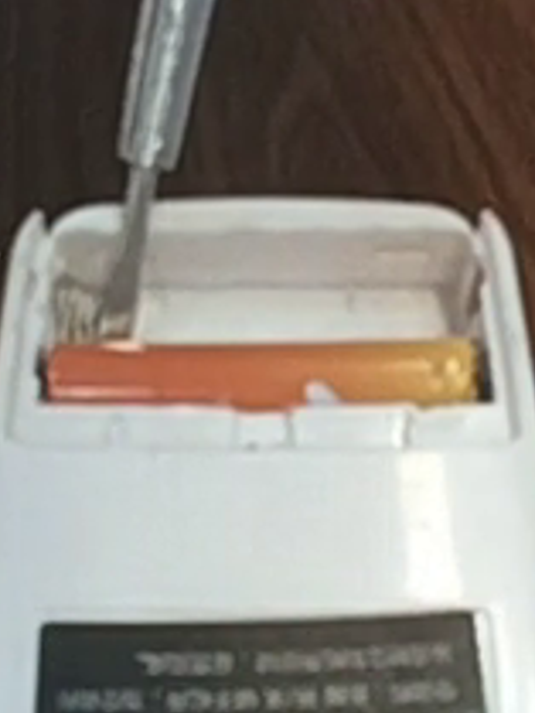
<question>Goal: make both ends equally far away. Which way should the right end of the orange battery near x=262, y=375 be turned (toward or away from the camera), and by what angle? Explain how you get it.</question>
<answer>Ends: right x=478, y=373; left x=45, y=374
Axis, left to right (right, down, forward): x=1.00, y=0.00, z=0.04
Result: Turn it toward the camera by 2°.</answer>
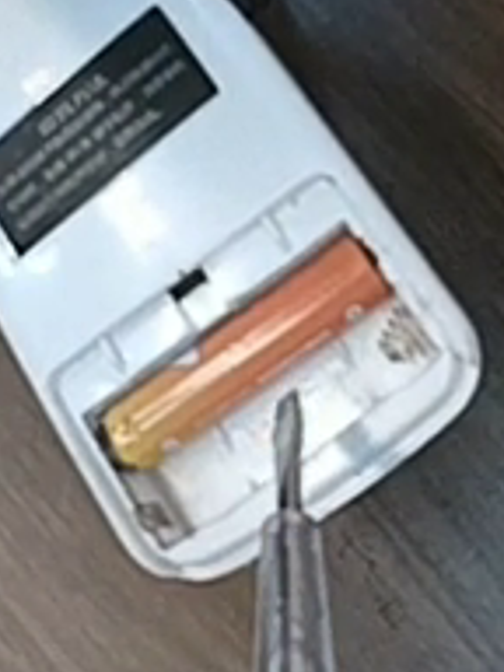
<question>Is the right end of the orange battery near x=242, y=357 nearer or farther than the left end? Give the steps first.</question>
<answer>Ends: right x=374, y=262; left x=110, y=451
Axis, left to right (right, down, forward): x=0.78, y=-0.57, z=-0.26
Result: Nearer.</answer>
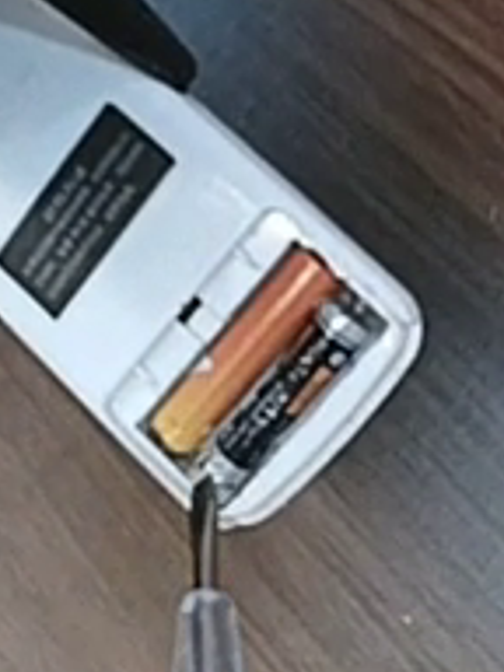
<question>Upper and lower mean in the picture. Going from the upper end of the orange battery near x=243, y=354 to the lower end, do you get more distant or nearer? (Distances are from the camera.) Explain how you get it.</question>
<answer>Ends: lower x=163, y=448; upper x=322, y=261
Axis, upper to lower (right, down, forward): x=-0.62, y=0.74, z=0.26
Result: More distant.</answer>
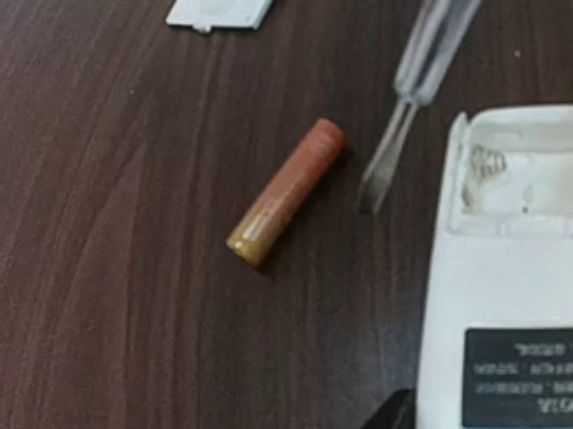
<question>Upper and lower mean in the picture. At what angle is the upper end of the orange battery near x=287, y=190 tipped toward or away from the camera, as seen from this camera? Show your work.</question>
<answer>Ends: upper x=336, y=125; lower x=240, y=256
Axis, lower to upper (right, down, forward): x=0.59, y=-0.79, z=0.14
Result: Away by 10°.</answer>
